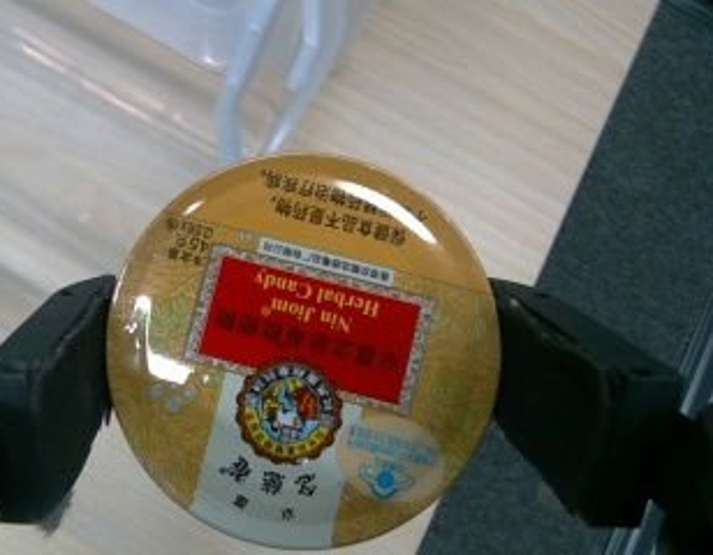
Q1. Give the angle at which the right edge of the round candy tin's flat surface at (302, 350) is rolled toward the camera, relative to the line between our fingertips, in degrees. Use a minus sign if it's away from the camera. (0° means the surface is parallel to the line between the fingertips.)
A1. 1

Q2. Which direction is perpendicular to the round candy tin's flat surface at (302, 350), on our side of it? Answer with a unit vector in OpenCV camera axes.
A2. [0.20, -0.08, -0.98]

